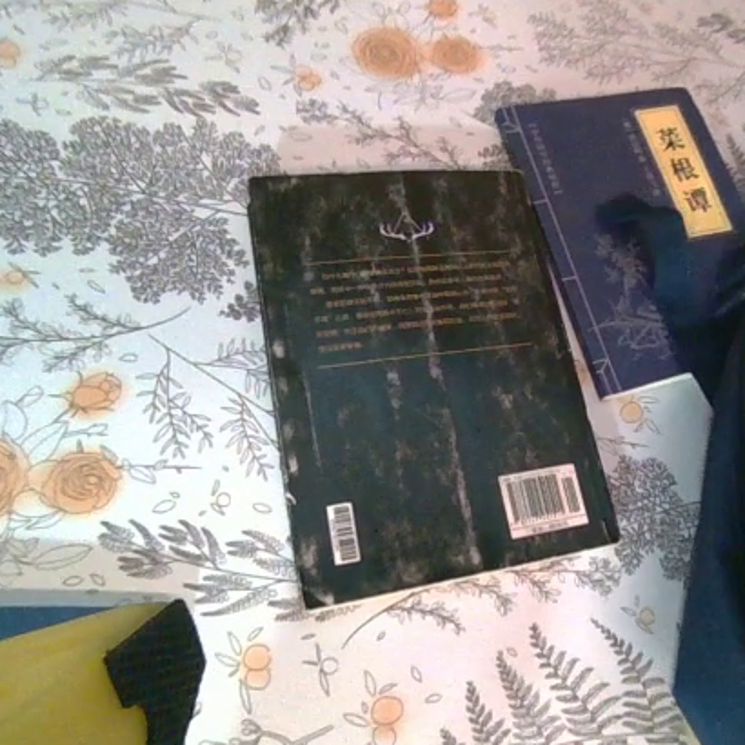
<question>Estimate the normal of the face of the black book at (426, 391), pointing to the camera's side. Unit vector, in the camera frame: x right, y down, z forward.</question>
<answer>(0.08, -0.36, -0.93)</answer>
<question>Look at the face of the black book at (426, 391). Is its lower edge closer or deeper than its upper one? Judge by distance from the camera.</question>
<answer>closer</answer>
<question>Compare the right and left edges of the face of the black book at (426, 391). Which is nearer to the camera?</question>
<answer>left</answer>
